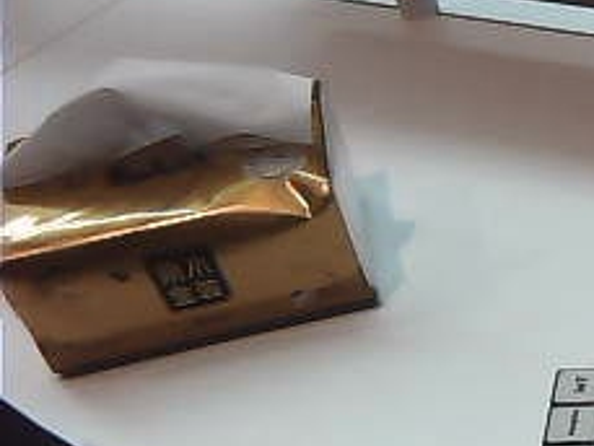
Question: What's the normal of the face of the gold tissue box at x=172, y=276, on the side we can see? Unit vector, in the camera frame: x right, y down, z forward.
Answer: (-0.01, 0.47, -0.88)

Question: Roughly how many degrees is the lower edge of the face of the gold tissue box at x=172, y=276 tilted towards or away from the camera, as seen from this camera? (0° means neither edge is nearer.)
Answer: 31° away from the camera

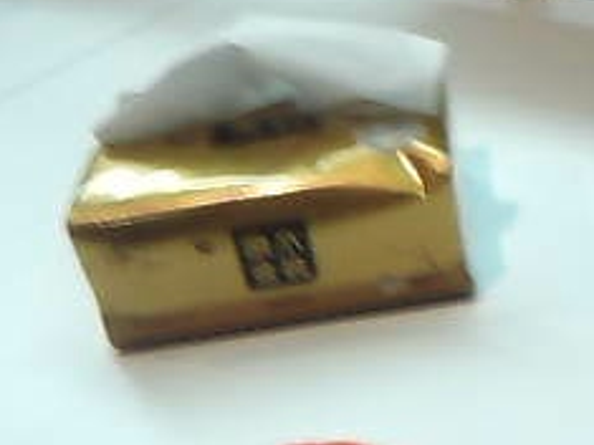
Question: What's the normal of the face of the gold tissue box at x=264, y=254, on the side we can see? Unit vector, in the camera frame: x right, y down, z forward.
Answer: (-0.09, 0.49, -0.87)

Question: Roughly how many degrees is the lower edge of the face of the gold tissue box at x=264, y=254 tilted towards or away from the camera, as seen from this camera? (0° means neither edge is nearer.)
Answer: 31° away from the camera

